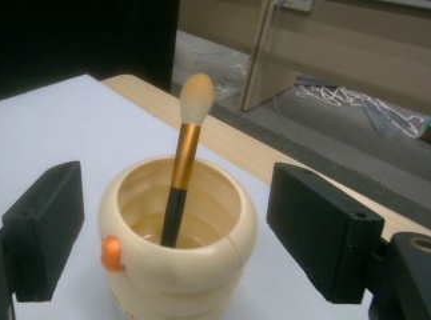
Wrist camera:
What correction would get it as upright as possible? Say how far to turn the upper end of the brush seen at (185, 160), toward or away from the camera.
Turn it 38° toward the camera
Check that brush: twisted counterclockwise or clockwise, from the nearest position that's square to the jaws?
Clockwise
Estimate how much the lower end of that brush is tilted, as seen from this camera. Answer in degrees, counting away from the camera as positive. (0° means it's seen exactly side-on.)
2
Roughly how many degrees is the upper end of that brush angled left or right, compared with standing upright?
4° right
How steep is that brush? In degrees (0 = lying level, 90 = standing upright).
52°
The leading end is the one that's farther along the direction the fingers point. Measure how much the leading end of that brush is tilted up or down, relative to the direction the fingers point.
75° up
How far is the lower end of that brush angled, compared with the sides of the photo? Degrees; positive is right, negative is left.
-12
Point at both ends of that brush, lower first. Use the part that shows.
(167, 246) and (202, 73)
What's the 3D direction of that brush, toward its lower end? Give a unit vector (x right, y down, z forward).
x=-0.20, y=0.98, z=0.00
